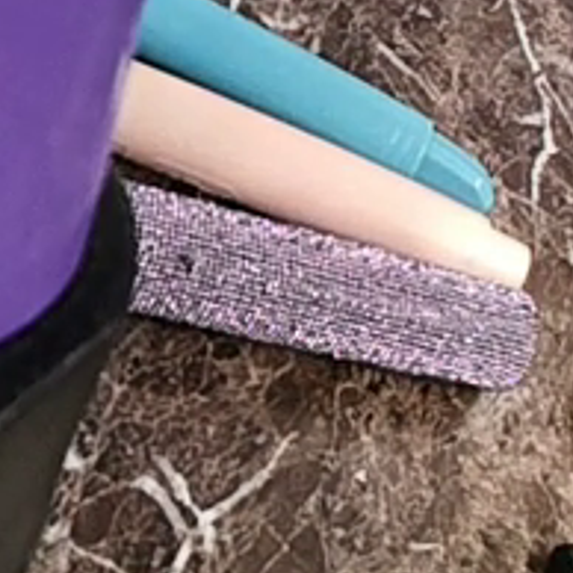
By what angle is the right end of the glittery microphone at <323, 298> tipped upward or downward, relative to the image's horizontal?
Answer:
Downward by 15°.
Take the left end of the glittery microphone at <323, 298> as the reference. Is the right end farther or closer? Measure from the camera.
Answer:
Farther.
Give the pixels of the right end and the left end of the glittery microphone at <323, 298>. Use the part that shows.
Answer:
<532, 353> and <113, 244>
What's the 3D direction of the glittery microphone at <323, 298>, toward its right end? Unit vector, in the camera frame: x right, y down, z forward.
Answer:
x=0.92, y=0.24, z=0.31
